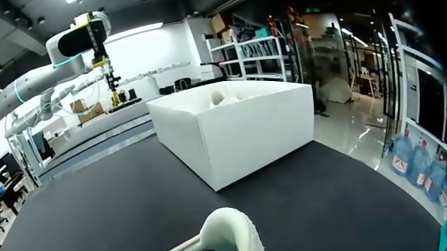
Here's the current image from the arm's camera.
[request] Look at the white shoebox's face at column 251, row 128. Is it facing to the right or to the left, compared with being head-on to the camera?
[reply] right
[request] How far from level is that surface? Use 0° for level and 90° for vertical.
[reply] 87 degrees
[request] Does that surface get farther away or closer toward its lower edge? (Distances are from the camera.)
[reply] farther away
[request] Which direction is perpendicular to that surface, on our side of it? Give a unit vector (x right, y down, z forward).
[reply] (0.55, 0.23, -0.80)
